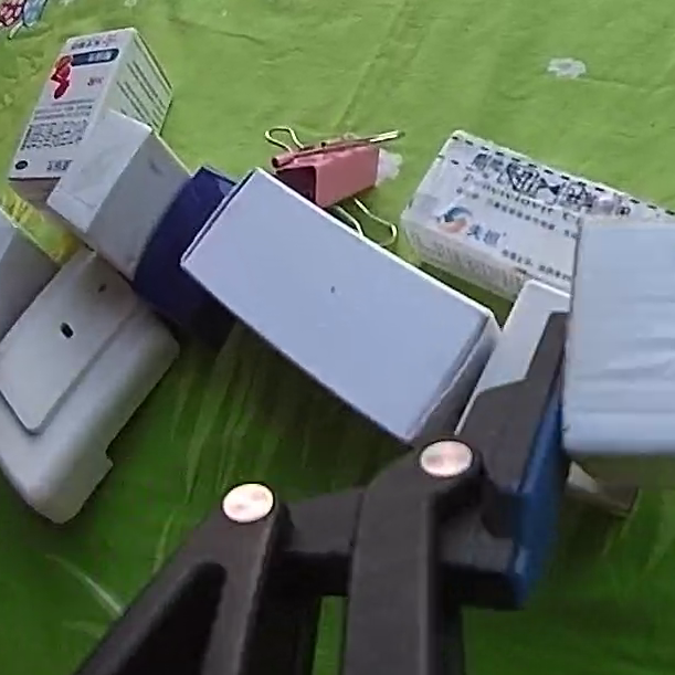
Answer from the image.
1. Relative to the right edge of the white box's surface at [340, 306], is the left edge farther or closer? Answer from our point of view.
Farther
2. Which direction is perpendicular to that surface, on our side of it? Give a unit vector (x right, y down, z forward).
(-0.40, -0.31, -0.87)
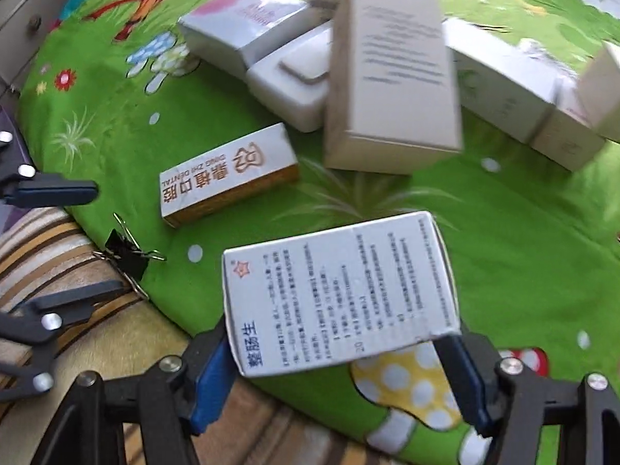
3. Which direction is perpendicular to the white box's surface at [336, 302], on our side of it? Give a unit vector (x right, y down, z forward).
(-0.09, -0.28, -0.96)
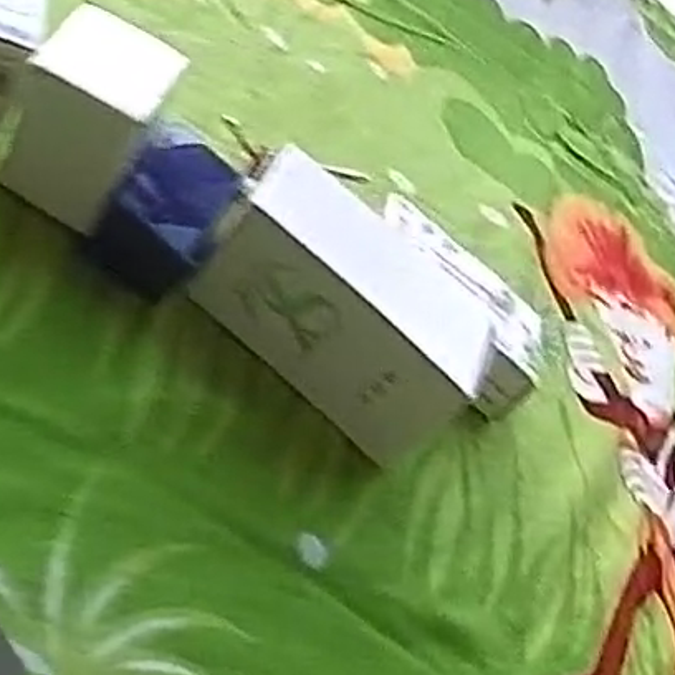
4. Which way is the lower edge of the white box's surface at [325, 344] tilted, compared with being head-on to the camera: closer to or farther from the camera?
Farther
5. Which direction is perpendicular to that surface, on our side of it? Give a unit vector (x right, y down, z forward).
(-0.28, 0.53, -0.80)
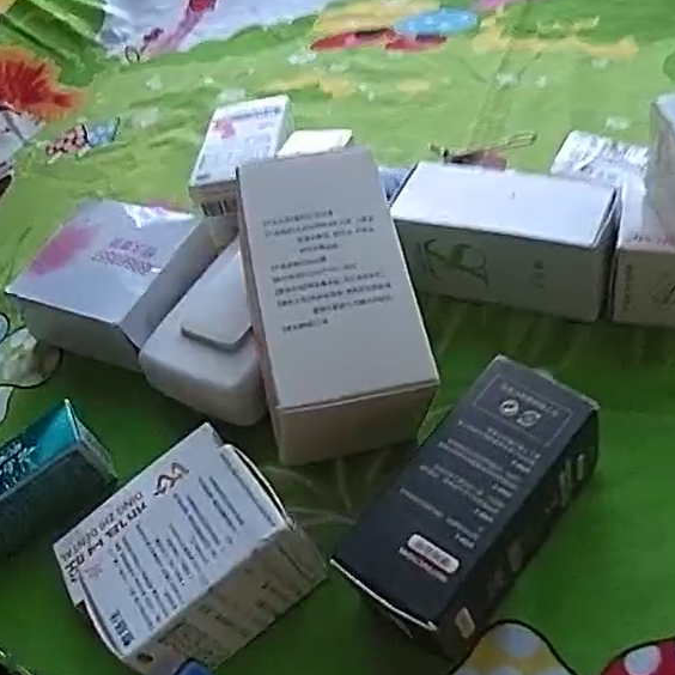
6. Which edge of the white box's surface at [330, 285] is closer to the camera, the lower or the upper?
Lower
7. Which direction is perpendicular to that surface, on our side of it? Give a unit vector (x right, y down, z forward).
(0.05, -0.46, -0.89)
